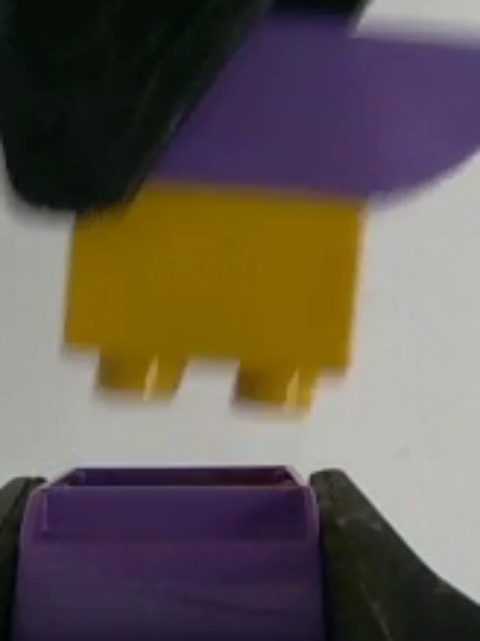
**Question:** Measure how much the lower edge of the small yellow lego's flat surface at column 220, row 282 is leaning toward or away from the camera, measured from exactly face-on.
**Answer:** 1 degree away from the camera

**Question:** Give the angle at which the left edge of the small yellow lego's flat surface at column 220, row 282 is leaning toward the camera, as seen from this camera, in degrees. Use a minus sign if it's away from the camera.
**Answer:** -2

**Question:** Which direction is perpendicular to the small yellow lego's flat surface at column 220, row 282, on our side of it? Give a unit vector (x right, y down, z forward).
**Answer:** [-0.03, 0.06, -1.00]

